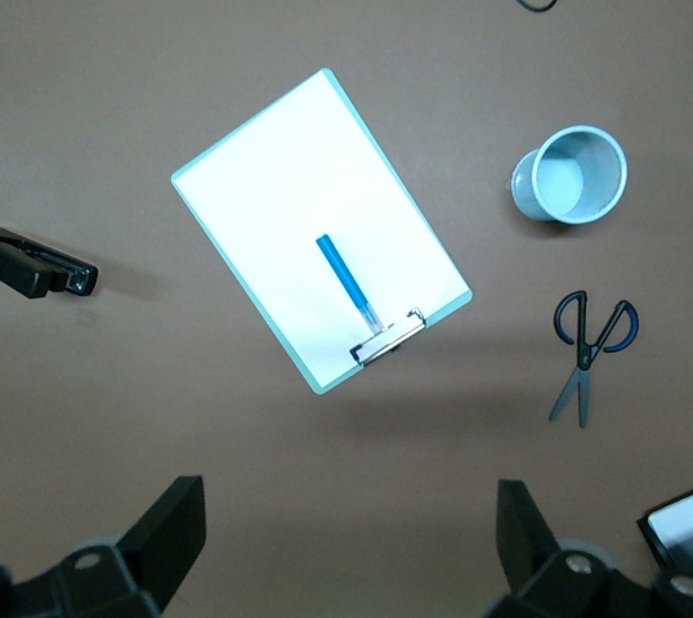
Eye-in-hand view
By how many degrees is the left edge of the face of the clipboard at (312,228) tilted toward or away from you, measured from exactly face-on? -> 11 degrees away from me
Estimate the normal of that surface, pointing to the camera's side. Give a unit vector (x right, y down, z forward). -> (-0.12, 0.12, -0.99)
